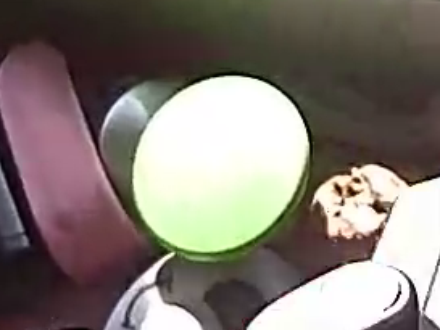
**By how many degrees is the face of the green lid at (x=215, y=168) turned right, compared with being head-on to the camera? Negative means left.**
-27

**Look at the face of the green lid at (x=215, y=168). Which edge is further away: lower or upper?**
Upper

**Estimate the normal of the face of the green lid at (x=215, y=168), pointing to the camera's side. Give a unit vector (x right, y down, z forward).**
(-0.41, -0.40, -0.82)

